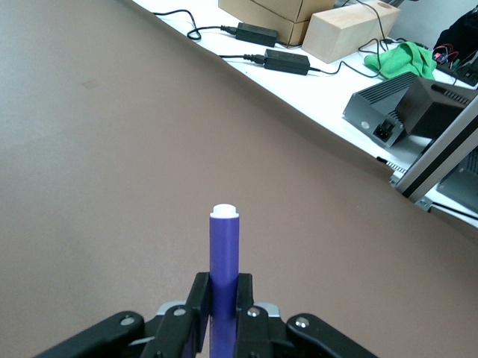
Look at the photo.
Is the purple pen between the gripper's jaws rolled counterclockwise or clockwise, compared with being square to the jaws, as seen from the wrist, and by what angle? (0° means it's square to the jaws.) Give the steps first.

Ends: lower (221, 357); upper (225, 204)
Axis, upper to lower (right, down, forward): (-0.03, 1.00, 0.08)
Fingers: (0.01, -0.08, 1.00)
Result: 3° clockwise

